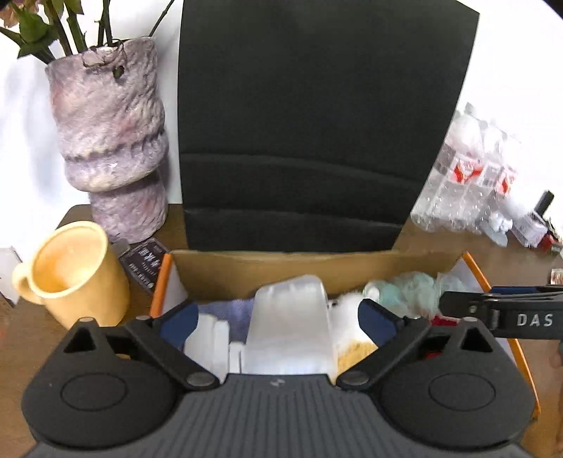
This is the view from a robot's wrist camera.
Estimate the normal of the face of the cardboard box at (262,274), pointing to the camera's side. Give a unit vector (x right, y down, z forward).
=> [0.11, 0.61, -0.79]
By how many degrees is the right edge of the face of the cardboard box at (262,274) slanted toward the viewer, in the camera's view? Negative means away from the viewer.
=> -4
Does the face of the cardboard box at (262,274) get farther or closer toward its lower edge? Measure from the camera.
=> farther
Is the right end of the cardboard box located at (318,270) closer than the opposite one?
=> no
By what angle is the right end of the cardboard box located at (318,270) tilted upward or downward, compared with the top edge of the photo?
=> 4 deg upward
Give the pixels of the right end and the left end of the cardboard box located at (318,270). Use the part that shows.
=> (461,257) and (172,276)
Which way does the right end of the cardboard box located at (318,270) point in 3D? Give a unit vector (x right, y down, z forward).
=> [0.99, -0.04, 0.10]
